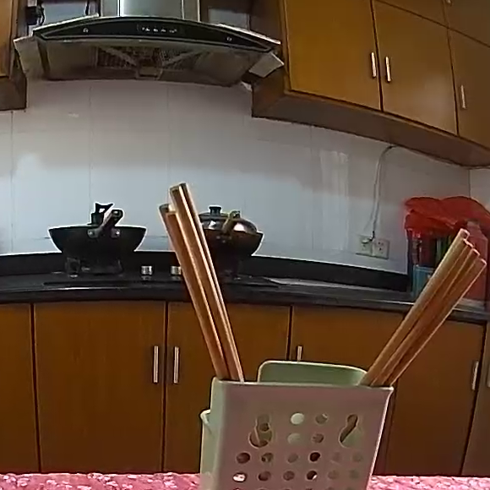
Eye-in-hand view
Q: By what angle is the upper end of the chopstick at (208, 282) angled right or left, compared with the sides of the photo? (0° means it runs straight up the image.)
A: 18° left
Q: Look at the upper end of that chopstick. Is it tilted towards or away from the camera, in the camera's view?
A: Towards
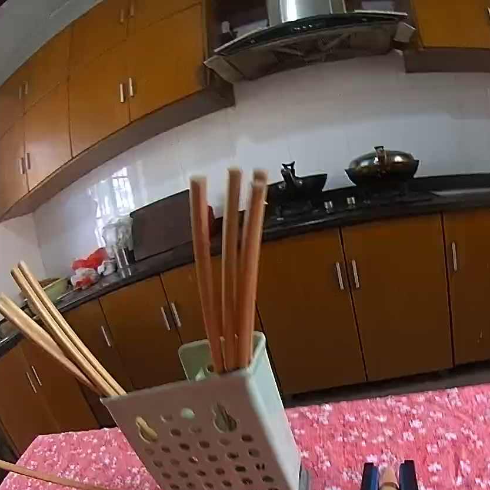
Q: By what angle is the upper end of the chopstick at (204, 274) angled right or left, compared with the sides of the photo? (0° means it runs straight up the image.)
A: 7° left
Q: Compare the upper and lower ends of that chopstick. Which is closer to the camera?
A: Upper
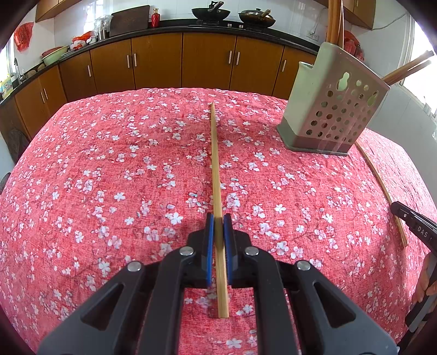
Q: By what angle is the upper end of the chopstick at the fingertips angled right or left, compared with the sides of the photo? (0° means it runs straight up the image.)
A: 3° left
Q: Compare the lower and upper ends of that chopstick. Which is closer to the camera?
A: Lower
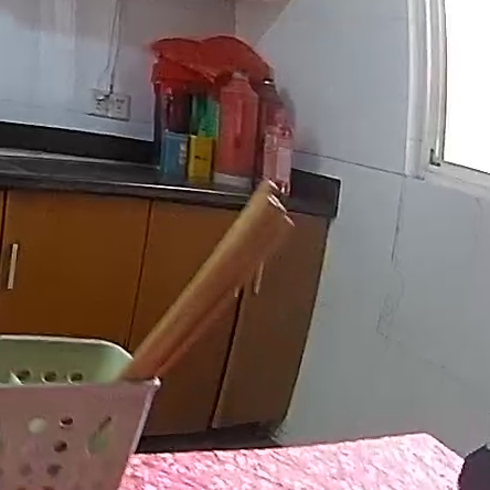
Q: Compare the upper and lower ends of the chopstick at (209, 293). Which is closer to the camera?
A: Upper
